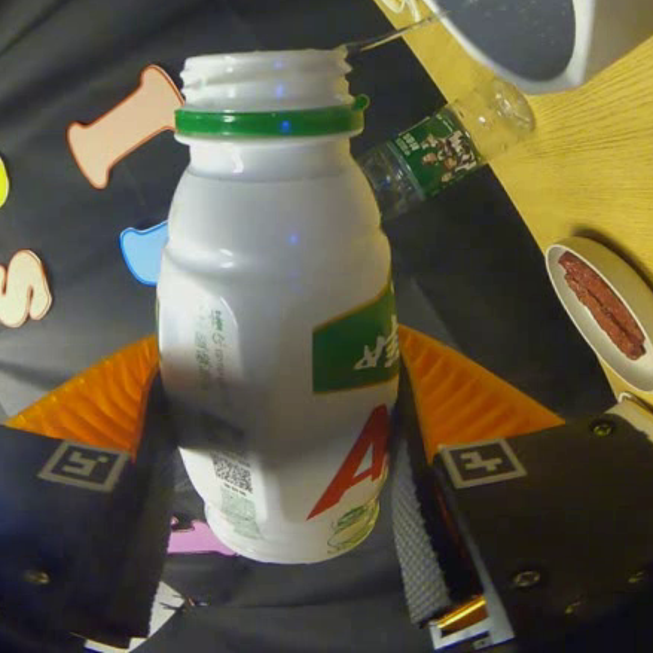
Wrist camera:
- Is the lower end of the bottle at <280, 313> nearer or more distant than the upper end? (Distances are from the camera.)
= more distant
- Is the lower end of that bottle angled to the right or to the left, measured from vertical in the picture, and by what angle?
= 4 degrees right
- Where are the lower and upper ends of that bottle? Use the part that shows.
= <303, 563> and <264, 51>
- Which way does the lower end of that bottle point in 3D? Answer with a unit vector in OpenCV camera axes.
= (0.04, 0.92, 0.40)
